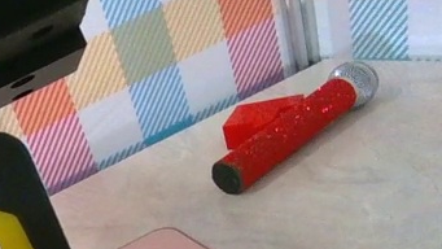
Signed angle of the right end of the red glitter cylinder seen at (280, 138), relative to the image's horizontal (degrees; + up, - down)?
36

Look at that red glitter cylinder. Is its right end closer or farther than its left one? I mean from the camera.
farther

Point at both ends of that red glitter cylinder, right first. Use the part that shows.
(353, 86) and (217, 184)

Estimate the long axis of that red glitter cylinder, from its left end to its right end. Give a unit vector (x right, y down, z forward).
[0.64, -0.43, 0.64]

